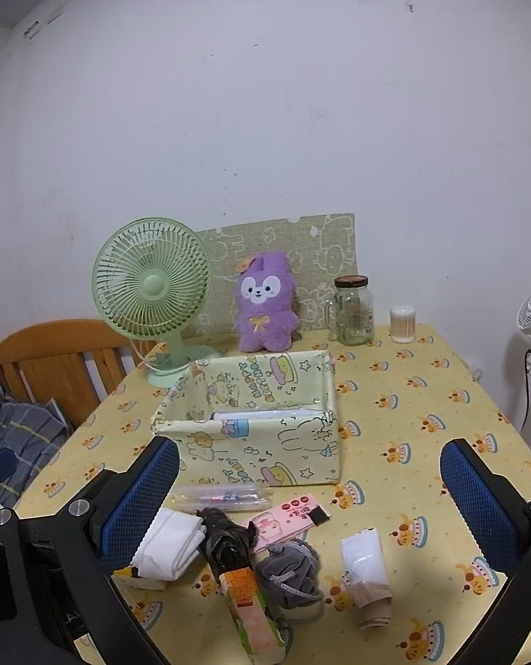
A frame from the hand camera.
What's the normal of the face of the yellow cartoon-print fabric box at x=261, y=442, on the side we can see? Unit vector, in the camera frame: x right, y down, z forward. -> [-0.14, 0.38, -0.92]
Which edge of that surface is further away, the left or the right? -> Left.
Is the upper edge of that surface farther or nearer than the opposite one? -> Nearer.
